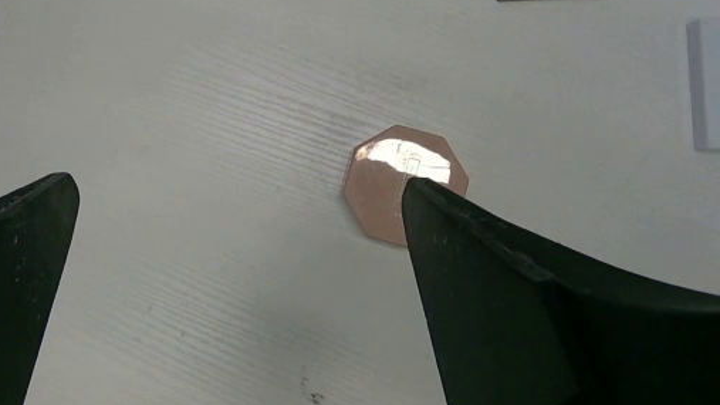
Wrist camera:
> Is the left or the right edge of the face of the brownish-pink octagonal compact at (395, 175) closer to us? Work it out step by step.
Normal (right, down, forward): (0.08, 0.00, -1.00)
Result: The left edge
